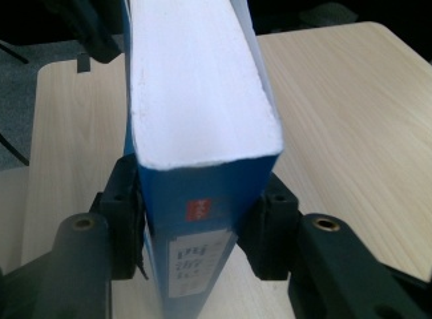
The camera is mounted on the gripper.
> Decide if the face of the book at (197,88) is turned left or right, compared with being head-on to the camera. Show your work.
Normal (right, down, forward): (0.19, -0.40, -0.90)
Result: Right
